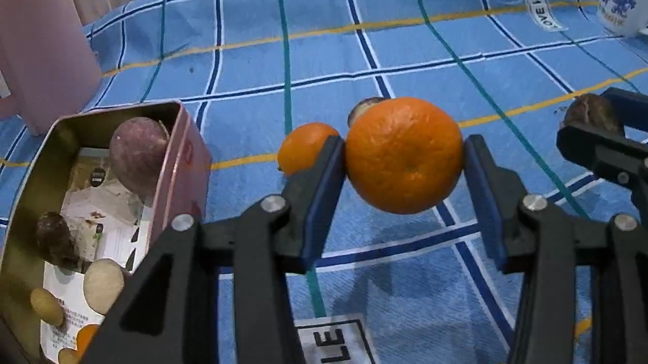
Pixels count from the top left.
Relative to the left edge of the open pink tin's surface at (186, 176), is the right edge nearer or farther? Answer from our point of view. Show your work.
Normal (right, down, forward): [0.97, -0.22, -0.11]
Result: farther
